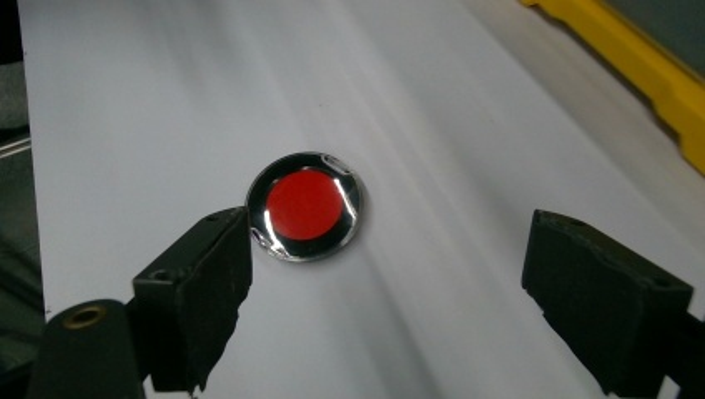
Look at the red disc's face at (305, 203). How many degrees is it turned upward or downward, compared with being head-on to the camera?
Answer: up by 27 degrees
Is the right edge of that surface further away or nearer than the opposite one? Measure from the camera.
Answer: nearer
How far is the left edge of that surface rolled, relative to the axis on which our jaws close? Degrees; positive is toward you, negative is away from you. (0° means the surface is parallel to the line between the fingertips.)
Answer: -5
